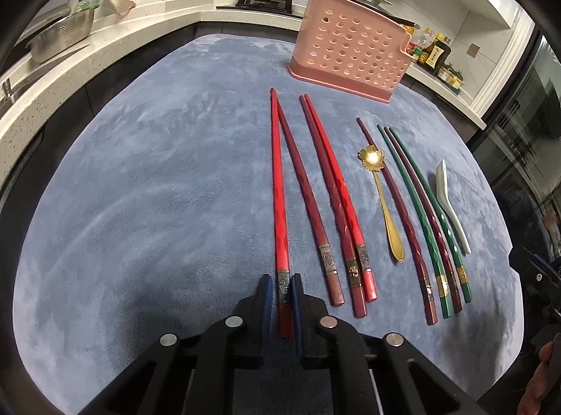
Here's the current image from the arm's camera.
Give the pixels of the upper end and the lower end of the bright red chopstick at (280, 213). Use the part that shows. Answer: (273, 88) and (286, 338)
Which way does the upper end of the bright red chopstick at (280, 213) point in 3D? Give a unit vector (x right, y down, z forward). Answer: [-0.04, -0.85, 0.53]
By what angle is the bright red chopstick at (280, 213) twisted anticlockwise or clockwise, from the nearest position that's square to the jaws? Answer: Anticlockwise by 4°.
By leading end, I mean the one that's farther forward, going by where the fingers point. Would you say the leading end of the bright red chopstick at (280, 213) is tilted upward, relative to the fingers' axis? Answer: Yes.
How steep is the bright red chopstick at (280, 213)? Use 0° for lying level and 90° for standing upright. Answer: 0°.
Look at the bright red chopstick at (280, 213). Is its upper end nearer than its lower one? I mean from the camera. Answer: No.
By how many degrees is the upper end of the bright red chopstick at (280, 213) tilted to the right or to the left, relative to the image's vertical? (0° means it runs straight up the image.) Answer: Left by 3°.
